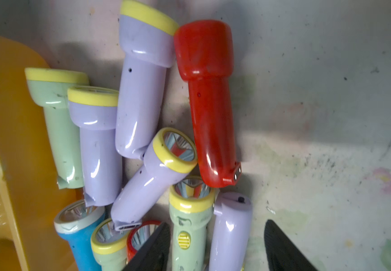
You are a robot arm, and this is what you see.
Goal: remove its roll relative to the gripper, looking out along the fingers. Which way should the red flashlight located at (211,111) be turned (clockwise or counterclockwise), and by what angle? turn it 8° CW
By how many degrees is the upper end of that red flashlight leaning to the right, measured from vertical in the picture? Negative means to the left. -7
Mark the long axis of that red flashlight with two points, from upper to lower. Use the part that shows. (200,20) and (221,187)
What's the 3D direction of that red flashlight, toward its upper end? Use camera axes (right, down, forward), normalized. x=-0.16, y=-0.97, z=-0.21
